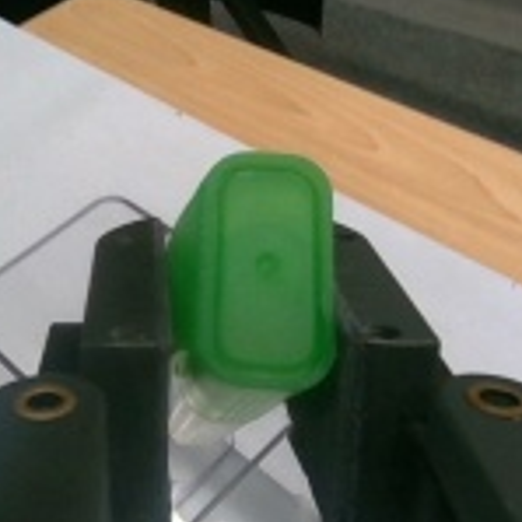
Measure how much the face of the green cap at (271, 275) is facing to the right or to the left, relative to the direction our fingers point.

right by 2°

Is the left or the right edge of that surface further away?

right

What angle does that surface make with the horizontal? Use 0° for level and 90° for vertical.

28°

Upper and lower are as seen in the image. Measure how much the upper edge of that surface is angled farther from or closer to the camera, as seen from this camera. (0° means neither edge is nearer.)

farther by 16°

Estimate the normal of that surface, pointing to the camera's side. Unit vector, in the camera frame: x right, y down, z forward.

(0.16, -0.29, -0.94)

